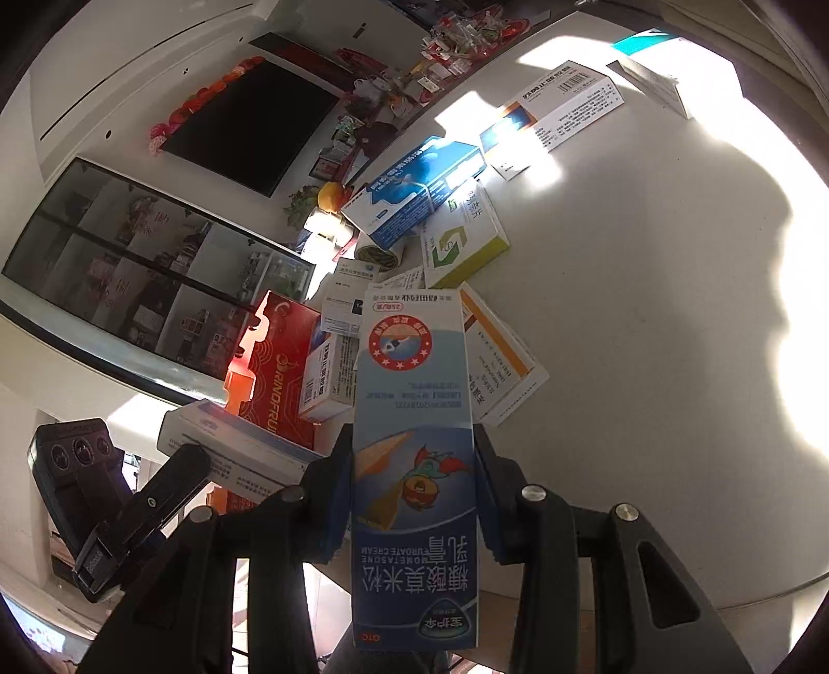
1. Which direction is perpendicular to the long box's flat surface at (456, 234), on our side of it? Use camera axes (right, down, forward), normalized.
x=-0.75, y=-0.35, z=-0.56
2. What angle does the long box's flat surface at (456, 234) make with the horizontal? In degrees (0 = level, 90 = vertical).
1 degree.
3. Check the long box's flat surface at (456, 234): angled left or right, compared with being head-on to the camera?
Left.
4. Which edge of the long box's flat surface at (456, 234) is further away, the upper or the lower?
Upper.
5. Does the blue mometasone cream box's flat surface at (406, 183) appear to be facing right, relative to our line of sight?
No.
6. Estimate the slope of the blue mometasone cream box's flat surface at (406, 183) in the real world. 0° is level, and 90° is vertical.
21 degrees.
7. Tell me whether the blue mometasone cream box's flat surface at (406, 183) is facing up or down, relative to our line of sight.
Up.
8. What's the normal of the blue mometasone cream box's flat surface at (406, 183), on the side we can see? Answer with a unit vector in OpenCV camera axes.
x=-0.45, y=-0.43, z=-0.78
